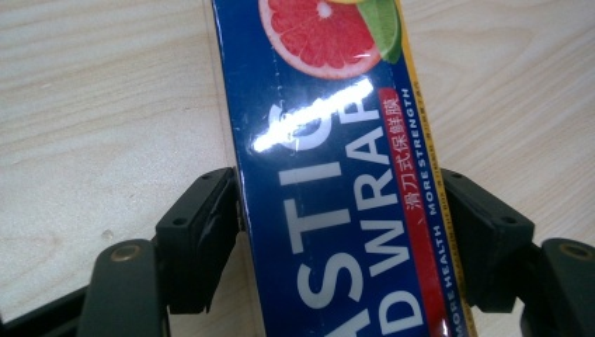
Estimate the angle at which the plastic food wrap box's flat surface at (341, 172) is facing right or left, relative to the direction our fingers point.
12 degrees right

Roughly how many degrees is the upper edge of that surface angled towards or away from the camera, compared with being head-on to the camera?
8 degrees away

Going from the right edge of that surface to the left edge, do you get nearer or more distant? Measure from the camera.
nearer

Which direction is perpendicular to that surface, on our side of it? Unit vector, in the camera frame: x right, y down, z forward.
[0.18, -0.14, -0.97]

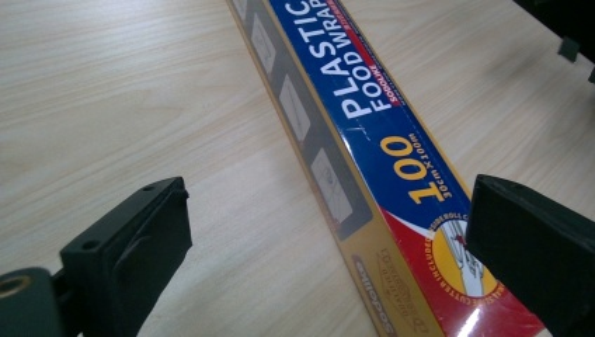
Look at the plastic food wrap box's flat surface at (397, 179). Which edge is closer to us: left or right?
left

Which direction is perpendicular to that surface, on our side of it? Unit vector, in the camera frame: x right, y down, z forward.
[0.15, -0.45, -0.88]

